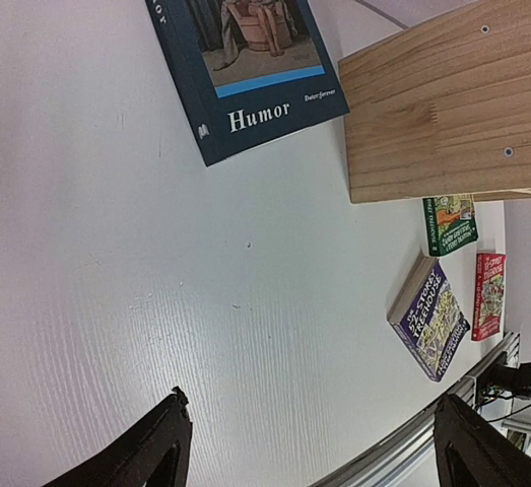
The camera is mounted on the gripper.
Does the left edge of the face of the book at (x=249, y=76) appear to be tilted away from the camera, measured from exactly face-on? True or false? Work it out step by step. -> Normal (right, down, forward): x=0.53, y=0.02, z=-0.85
Result: False
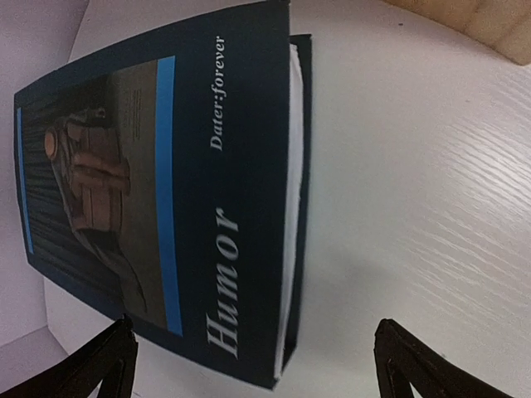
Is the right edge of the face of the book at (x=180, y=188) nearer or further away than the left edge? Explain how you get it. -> Normal (right, down, forward): x=-0.37, y=0.17, z=-0.91
Result: Nearer
